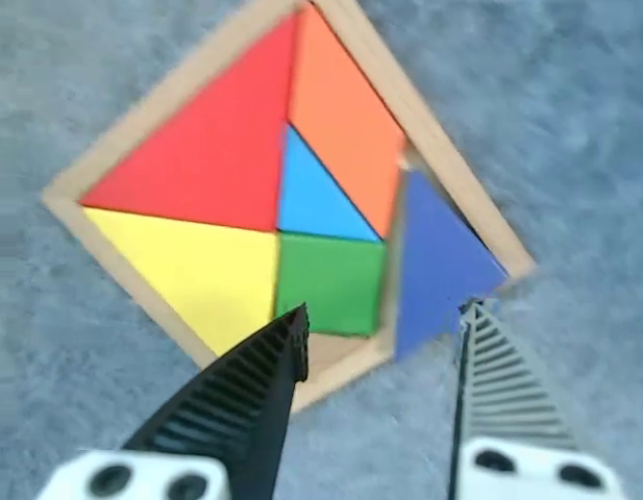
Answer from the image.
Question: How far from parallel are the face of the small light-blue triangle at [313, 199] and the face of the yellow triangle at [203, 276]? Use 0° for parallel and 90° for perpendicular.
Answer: 2°.

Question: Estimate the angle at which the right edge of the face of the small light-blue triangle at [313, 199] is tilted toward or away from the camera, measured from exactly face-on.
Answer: Toward by 8°.

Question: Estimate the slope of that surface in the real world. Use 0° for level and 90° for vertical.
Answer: 1°.

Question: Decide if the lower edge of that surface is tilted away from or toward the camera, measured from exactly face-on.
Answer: Away.

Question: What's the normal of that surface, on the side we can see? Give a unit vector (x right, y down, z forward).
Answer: x=-0.12, y=0.30, z=-0.95

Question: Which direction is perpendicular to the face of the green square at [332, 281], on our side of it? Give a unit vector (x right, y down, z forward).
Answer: x=-0.10, y=0.33, z=-0.94

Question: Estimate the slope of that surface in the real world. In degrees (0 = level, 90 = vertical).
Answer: 1°.

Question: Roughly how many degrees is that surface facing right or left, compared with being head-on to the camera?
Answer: Left by 5°.

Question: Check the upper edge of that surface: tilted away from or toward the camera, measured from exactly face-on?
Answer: Toward.

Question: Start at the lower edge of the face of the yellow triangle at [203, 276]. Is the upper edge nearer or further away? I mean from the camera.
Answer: Nearer.

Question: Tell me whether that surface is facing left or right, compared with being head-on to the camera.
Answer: Left.

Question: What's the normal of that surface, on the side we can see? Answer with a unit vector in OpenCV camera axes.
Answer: x=-0.14, y=0.32, z=-0.94

